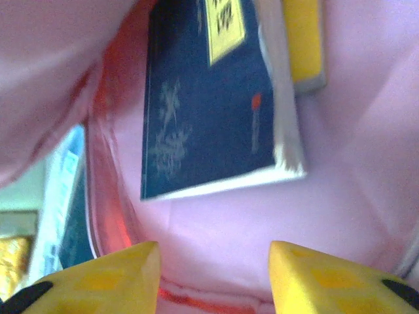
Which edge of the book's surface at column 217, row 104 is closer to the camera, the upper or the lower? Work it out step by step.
Normal (right, down, forward): [-0.71, -0.13, -0.70]
Result: lower
